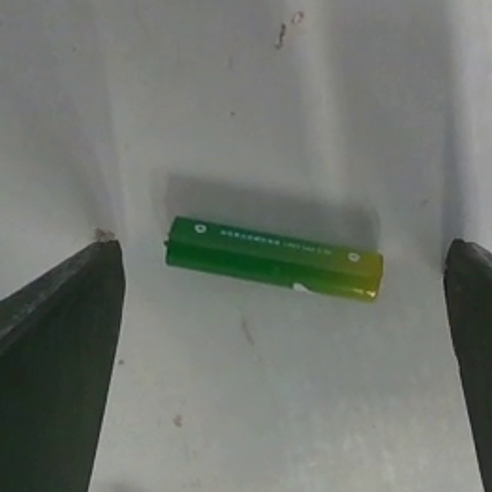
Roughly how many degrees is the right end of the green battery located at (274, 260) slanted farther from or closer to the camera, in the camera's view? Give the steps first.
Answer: Ends: right (381, 280); left (168, 239)
Axis, left to right (right, down, forward): (0.98, 0.19, -0.09)
Result: closer to the camera by 3°
